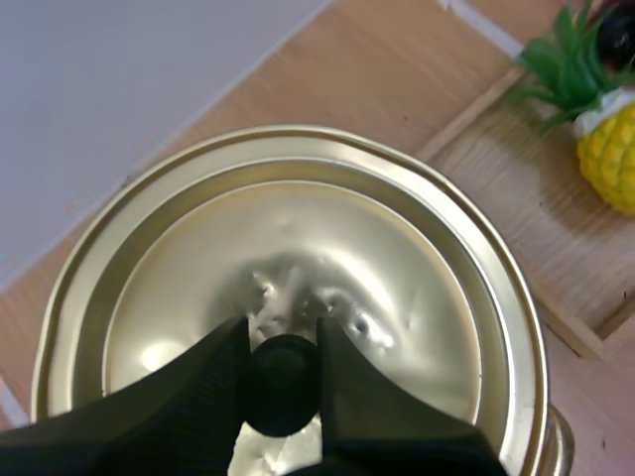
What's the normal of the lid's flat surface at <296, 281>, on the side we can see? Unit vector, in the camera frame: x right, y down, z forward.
[-0.04, -0.04, -1.00]
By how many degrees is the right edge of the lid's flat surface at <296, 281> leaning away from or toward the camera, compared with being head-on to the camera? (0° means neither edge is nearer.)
Toward by 5°
